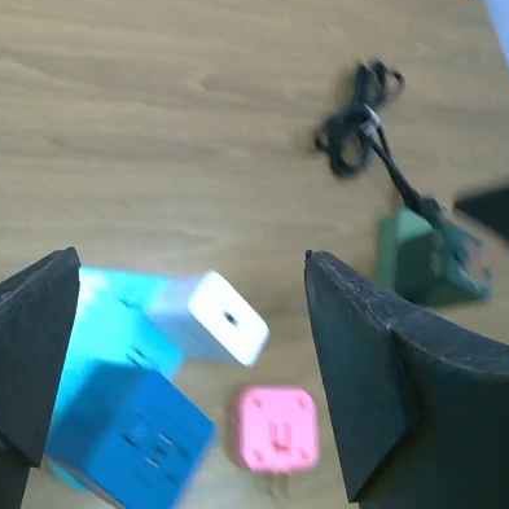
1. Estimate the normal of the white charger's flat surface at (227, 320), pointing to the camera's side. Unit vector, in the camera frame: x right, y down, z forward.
(0.64, -0.13, -0.76)
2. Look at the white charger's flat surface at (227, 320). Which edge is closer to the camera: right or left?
the left edge
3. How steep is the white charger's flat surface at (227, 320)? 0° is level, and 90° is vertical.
11 degrees
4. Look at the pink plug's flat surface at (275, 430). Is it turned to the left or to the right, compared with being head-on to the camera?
to the right
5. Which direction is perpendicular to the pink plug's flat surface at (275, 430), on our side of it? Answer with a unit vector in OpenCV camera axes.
(0.52, -0.26, -0.81)
